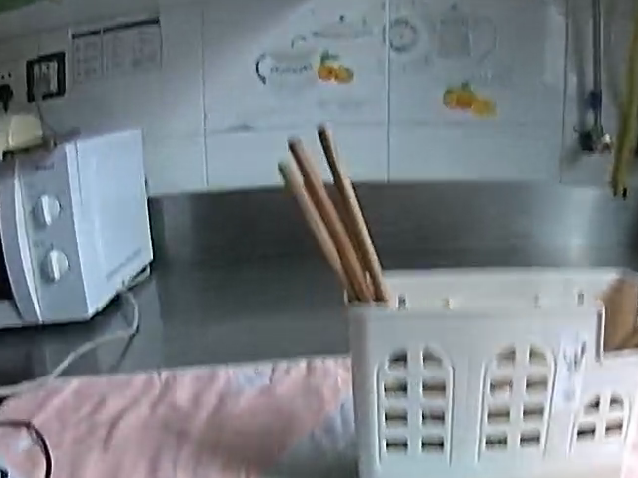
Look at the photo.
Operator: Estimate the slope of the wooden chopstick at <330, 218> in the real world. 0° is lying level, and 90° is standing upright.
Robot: 68 degrees
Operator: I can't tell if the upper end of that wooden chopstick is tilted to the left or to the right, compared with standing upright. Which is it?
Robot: left
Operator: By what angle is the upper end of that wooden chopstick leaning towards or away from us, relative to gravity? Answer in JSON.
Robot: {"direction": "towards", "degrees": 3}
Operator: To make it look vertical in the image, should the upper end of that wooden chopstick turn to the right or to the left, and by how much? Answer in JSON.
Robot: {"turn": "right", "degrees": 24}
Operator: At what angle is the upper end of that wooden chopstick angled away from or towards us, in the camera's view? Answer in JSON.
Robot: {"direction": "towards", "degrees": 13}
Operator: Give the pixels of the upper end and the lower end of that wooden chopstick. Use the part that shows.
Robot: <293, 137> and <366, 301>
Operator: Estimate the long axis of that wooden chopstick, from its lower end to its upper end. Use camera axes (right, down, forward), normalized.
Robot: [-0.41, -0.88, -0.25]
